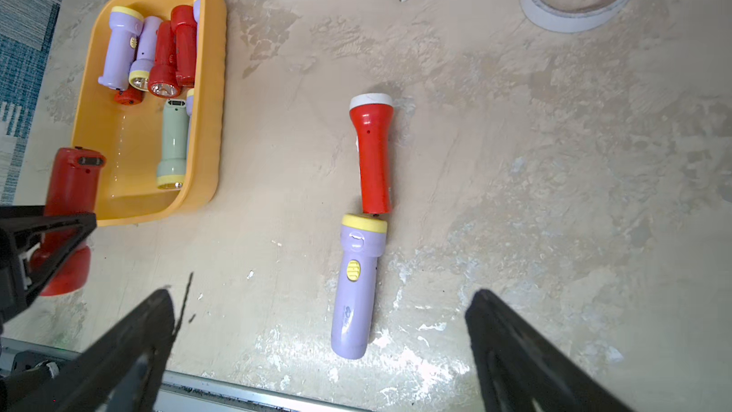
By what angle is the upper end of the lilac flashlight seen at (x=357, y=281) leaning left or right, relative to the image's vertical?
8 deg right

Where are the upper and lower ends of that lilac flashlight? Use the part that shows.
(x=367, y=215) and (x=346, y=358)

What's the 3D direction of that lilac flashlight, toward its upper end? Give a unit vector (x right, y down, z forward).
(0.17, -0.98, -0.05)

